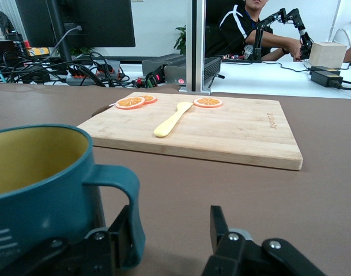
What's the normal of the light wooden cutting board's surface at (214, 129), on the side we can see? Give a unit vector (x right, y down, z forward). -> (-0.03, -0.89, -0.45)
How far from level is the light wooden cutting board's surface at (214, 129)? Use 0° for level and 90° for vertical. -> 1°.
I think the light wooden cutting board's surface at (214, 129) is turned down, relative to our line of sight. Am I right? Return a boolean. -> False
